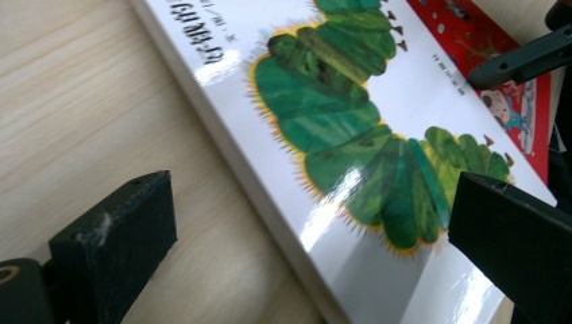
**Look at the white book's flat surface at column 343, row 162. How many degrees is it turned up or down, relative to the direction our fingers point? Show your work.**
Normal (right, down, forward): (0.34, -0.34, -0.88)
Fingers: (0.00, -0.30, 0.95)
Result: up by 39°

